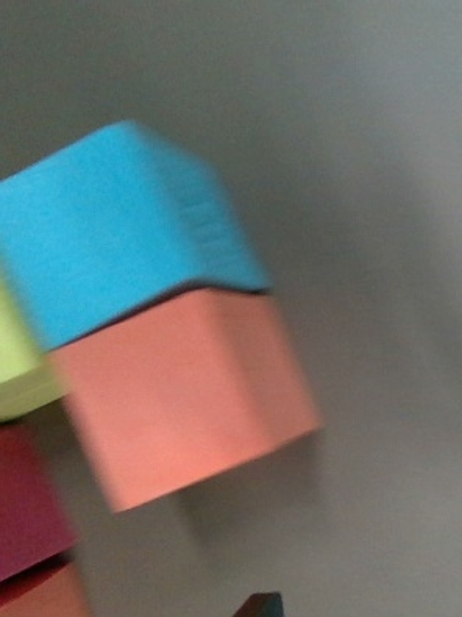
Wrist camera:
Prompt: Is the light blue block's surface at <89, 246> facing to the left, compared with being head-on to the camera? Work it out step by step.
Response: Normal (right, down, forward): x=-0.41, y=-0.06, z=-0.91
Result: Yes

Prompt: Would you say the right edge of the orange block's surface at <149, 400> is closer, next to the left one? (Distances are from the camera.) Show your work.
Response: Normal (right, down, forward): x=-0.40, y=-0.06, z=-0.92
Result: Yes

